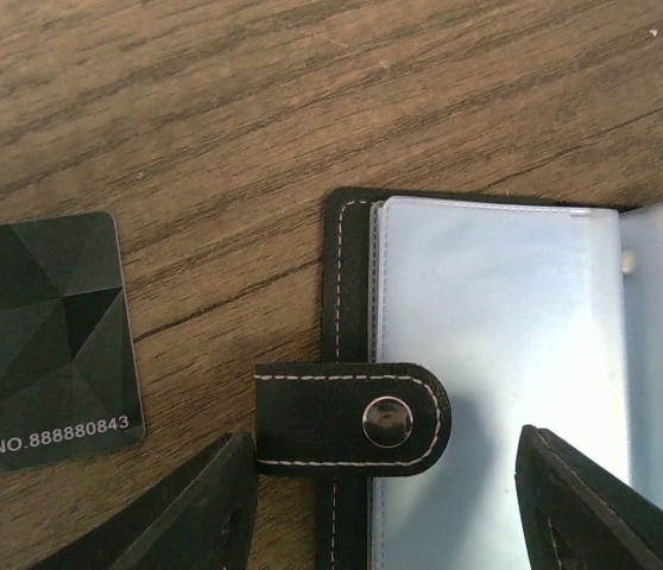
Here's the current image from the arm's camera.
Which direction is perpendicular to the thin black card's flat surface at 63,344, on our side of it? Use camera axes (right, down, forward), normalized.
(0.04, -0.13, -0.99)

